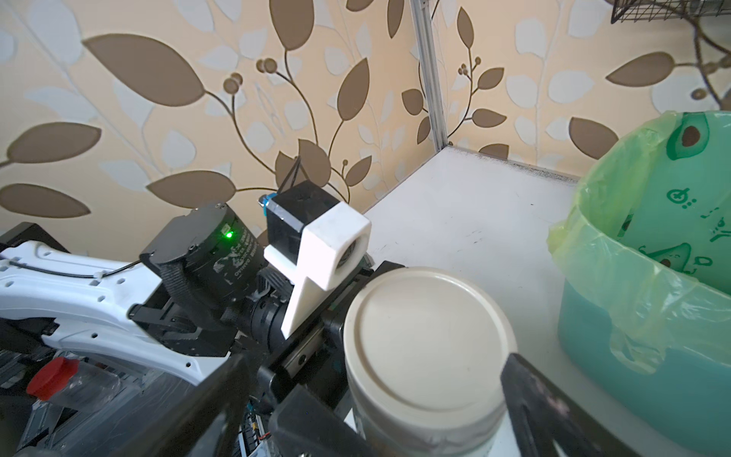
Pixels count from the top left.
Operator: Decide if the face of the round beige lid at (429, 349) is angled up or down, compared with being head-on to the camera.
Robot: Up
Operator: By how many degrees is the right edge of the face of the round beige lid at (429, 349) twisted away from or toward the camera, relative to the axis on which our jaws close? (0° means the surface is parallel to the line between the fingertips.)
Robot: Toward the camera by 3 deg
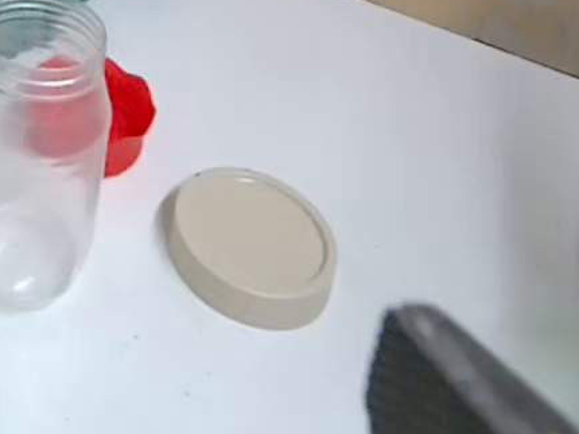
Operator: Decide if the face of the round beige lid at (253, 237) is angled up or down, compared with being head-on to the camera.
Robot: Up
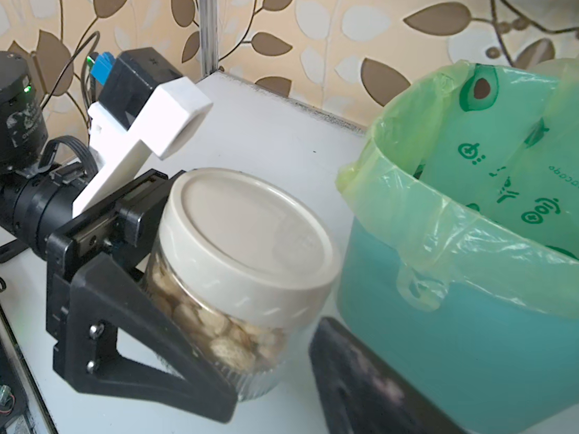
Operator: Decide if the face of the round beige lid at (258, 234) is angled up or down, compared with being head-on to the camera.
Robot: Up
